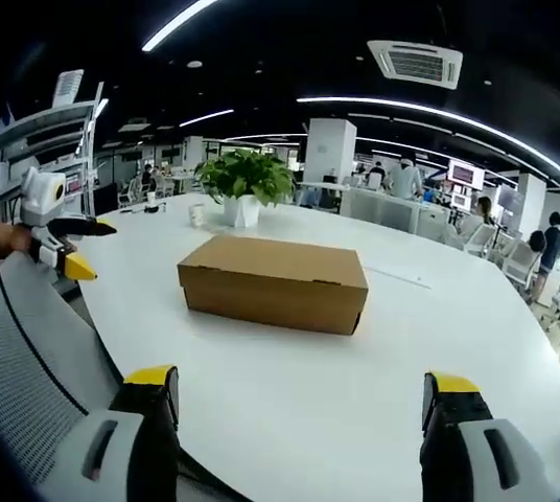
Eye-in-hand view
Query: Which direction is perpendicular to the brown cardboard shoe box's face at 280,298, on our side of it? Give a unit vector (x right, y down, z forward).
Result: x=-0.19, y=0.37, z=-0.91
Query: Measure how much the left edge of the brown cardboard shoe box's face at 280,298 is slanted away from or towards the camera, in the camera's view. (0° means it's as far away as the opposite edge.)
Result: 13° away
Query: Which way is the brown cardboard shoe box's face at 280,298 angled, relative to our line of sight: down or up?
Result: down
